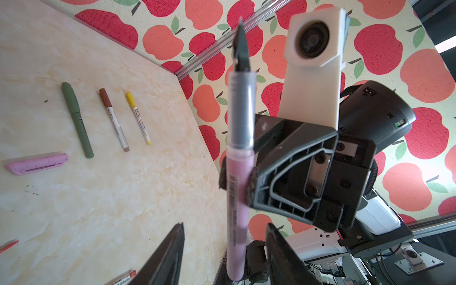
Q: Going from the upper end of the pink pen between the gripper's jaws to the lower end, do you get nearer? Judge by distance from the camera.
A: No
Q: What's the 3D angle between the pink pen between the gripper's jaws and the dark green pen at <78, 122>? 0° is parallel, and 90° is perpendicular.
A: 33°
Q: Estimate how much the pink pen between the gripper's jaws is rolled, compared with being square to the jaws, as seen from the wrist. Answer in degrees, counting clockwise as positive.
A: 0
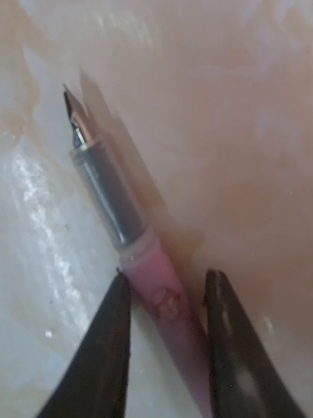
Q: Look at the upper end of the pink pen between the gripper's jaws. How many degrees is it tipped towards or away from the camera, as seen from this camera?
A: 17° towards
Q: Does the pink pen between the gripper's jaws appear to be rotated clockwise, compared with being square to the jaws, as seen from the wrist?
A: No
